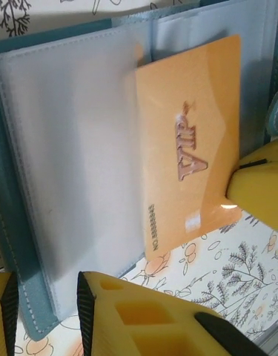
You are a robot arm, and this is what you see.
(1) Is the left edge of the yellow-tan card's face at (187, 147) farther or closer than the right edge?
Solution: closer
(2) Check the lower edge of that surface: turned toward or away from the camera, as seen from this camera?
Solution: away from the camera
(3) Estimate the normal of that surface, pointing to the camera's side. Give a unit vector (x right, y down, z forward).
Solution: (0.61, 0.33, -0.72)
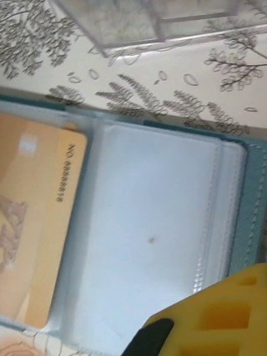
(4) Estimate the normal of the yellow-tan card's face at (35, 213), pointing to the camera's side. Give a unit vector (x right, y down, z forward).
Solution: (-0.54, 0.04, -0.84)
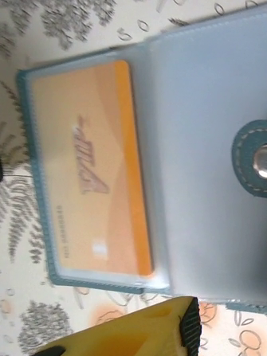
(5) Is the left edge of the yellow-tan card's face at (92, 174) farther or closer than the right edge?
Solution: farther
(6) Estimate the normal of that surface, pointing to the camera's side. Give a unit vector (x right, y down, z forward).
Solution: (-0.69, 0.11, -0.72)
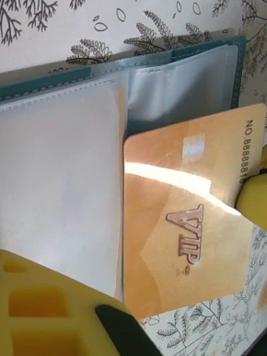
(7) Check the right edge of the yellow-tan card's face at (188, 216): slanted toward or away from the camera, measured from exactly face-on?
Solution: away from the camera
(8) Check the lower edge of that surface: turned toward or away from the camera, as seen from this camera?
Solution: away from the camera
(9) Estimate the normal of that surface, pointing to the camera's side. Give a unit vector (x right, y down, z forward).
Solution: (0.58, 0.40, -0.71)
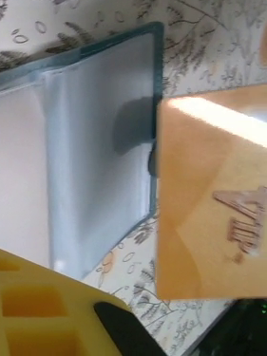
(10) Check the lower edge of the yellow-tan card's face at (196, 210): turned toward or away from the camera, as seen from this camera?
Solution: away from the camera
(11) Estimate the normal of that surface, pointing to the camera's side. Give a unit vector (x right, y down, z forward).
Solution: (0.44, 0.38, -0.81)
